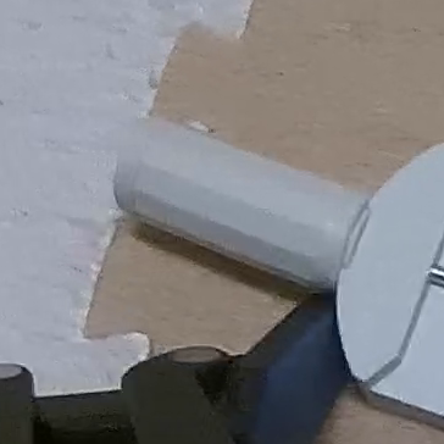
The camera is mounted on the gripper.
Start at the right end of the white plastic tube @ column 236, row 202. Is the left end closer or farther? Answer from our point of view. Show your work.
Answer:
Ends: left column 121, row 152; right column 351, row 250
Axis, right to left (right, down, forward): (-0.79, -0.34, 0.51)
Result: farther
